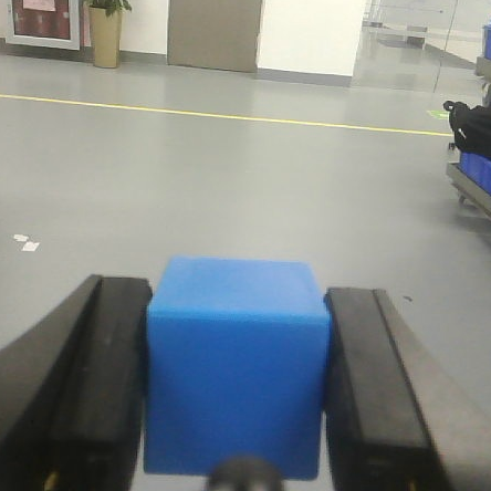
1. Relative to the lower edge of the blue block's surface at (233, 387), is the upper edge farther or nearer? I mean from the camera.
Nearer
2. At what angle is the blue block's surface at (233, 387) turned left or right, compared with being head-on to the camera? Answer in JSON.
{"direction": "left", "degrees": 1}
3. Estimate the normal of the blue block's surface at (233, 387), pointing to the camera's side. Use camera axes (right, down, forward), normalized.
(0.00, 0.34, -0.94)
